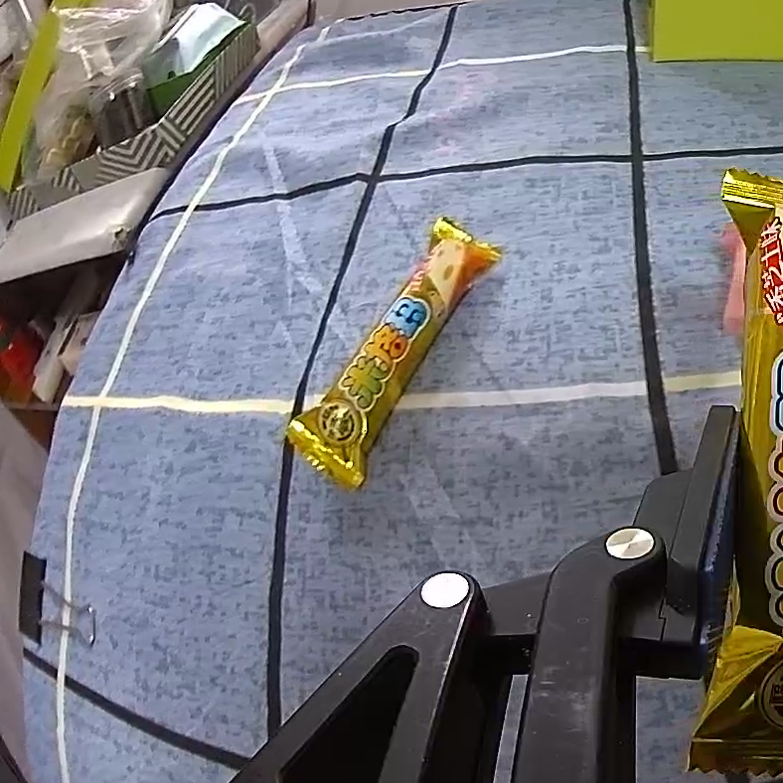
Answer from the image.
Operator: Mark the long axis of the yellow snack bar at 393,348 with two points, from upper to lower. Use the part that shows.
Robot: 477,231 and 319,470
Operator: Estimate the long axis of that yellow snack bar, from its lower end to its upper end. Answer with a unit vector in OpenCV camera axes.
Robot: (0.53, -0.79, 0.31)
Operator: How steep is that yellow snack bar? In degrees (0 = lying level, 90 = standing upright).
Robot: 0°
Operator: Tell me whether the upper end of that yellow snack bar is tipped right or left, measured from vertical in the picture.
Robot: right
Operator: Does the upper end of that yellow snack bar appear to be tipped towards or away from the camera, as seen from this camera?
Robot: away
